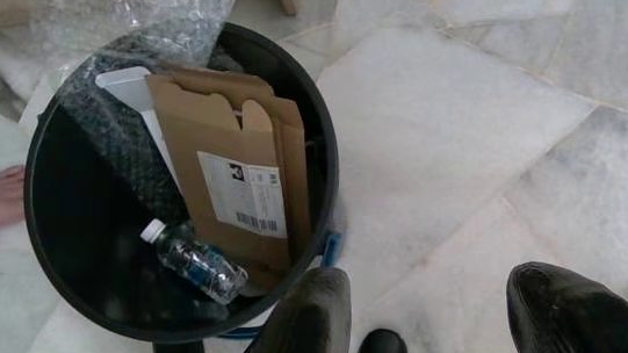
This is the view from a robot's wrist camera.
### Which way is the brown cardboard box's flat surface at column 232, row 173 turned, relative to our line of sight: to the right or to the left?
Left

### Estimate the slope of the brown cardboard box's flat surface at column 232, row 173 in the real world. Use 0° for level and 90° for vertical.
50 degrees

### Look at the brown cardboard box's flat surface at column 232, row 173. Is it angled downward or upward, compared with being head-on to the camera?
Down

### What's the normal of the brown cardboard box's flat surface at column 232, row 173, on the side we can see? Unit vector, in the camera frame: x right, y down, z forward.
(-0.38, 0.57, -0.73)

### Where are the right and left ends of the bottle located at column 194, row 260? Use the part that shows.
column 237, row 294 and column 148, row 225

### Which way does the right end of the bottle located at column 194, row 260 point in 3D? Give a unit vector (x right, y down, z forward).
(0.78, 0.52, -0.35)

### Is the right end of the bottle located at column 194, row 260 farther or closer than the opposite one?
Closer

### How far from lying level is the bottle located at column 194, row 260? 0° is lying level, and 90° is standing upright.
5 degrees

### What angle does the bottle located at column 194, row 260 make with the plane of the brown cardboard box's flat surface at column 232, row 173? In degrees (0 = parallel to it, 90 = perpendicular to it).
15 degrees

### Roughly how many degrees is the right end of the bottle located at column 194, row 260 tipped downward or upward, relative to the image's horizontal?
Down by 38 degrees

